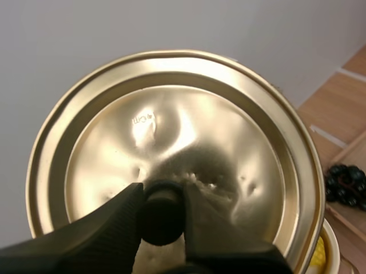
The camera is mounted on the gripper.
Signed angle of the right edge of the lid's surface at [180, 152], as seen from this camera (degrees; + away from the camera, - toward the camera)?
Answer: -4
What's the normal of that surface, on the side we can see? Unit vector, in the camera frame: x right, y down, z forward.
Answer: (-0.06, -0.05, -1.00)
